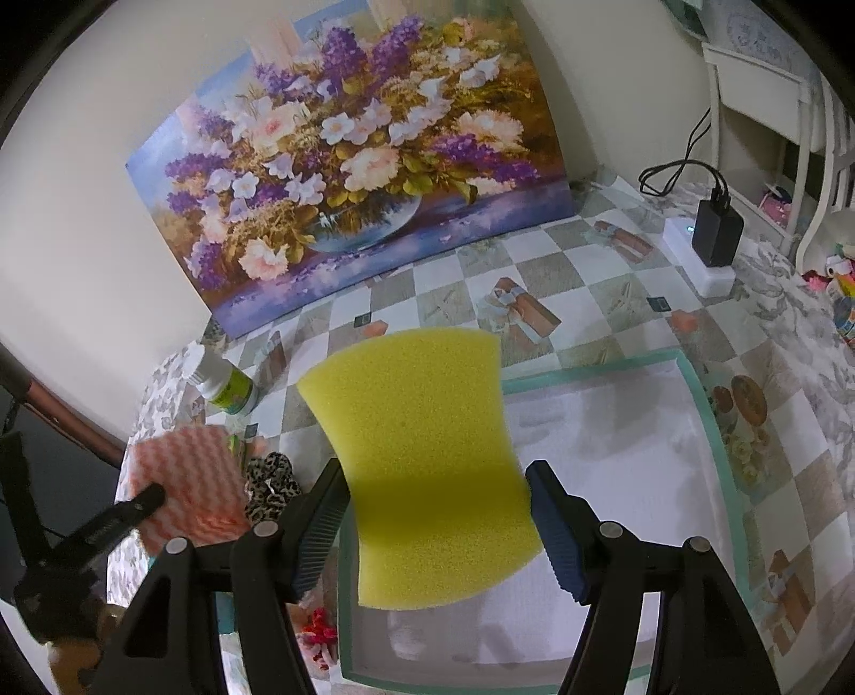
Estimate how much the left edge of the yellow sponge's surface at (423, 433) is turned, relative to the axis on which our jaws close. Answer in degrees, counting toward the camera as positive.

7

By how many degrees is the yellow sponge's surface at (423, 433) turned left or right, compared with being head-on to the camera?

5 deg right

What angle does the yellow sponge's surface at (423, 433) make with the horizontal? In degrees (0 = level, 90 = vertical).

32 deg

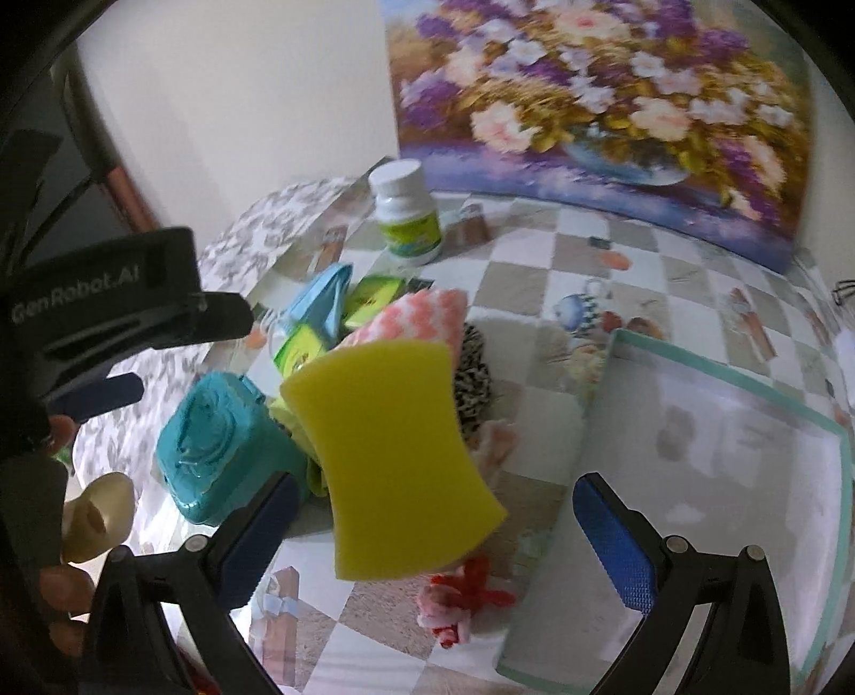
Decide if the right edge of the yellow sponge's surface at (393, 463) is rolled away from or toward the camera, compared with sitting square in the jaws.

away from the camera

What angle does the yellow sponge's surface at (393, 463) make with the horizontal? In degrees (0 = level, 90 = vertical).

30 deg

